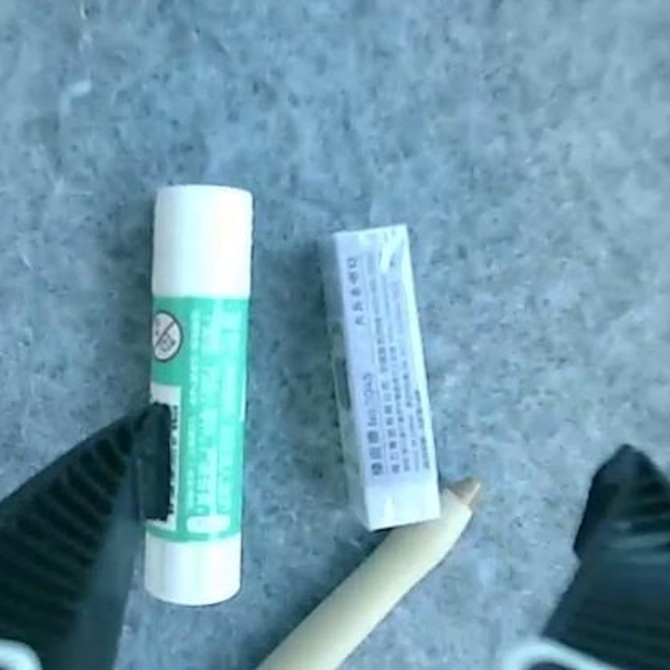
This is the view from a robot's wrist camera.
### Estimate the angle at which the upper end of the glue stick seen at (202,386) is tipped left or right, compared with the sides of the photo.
1° left

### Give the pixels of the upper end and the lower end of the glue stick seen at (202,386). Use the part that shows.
(199,186) and (204,605)

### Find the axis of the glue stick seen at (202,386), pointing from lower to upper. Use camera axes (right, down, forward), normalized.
[-0.01, -1.00, -0.04]

